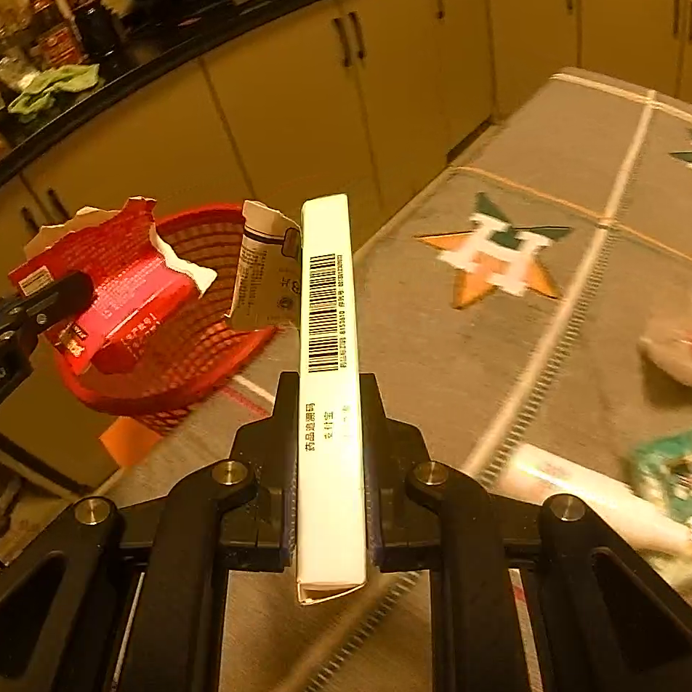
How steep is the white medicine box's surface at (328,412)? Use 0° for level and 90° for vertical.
6 deg
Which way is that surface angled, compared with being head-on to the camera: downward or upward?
Upward
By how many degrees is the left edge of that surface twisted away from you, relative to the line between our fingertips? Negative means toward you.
9
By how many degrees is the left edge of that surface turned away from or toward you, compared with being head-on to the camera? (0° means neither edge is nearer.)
8 deg away from me
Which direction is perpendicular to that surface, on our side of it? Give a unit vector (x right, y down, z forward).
x=-0.11, y=-0.49, z=-0.86
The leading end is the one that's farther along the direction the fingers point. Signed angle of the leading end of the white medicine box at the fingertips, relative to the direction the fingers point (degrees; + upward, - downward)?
35
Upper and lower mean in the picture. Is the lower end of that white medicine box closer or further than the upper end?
Closer
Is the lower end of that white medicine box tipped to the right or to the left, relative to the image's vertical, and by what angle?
1 deg to the right
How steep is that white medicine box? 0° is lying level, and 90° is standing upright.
4 deg
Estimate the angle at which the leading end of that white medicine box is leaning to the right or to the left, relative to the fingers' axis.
0 deg
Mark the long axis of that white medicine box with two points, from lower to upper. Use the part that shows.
(332,603) and (326,195)
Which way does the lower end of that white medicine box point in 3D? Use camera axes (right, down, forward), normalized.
x=0.04, y=0.86, z=-0.50
